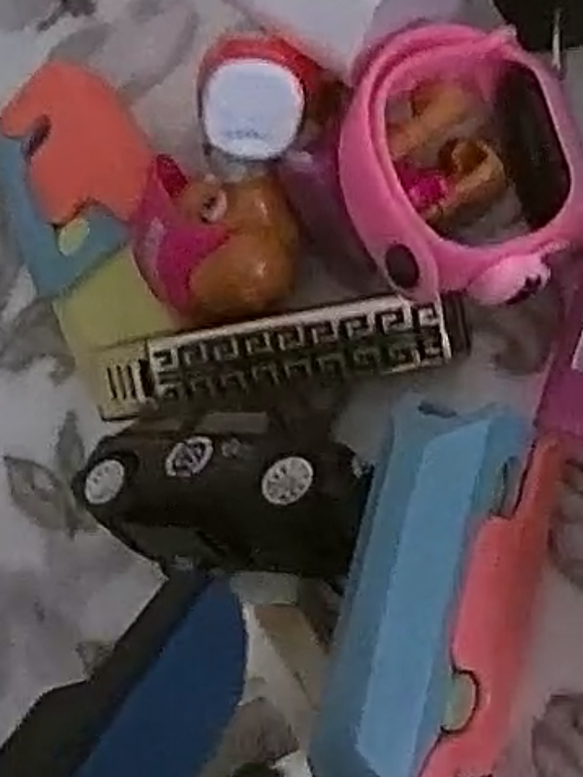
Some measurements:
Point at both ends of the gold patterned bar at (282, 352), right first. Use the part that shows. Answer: (468, 321) and (97, 384)
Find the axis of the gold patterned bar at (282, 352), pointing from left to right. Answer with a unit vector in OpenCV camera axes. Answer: x=0.91, y=-0.15, z=-0.40
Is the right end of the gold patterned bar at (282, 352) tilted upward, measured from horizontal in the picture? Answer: Yes
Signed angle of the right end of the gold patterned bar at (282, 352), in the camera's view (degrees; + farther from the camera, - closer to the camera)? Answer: -25
